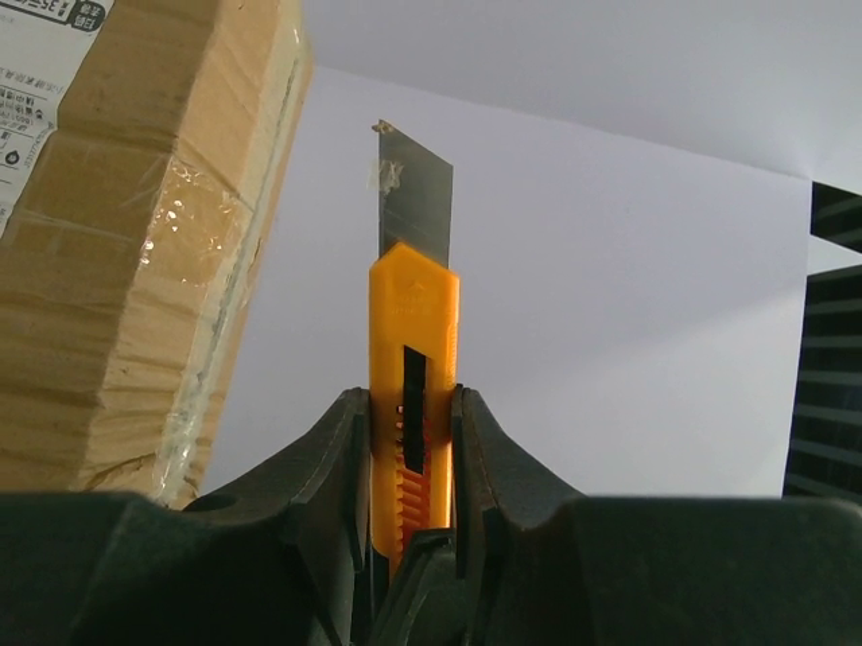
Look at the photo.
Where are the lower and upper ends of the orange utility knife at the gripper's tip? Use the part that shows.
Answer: (407,576) and (416,123)
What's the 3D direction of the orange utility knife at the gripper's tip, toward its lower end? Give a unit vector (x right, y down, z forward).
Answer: (-0.03, 0.98, 0.18)
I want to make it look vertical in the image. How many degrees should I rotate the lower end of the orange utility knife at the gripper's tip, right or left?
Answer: Turn it 1 deg right
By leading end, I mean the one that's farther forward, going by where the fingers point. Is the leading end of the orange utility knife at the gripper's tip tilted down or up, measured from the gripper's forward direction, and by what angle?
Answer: 51 deg up
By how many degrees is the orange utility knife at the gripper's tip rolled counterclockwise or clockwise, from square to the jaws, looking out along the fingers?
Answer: 2 deg clockwise
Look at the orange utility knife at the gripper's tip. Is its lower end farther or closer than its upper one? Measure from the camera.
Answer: Farther
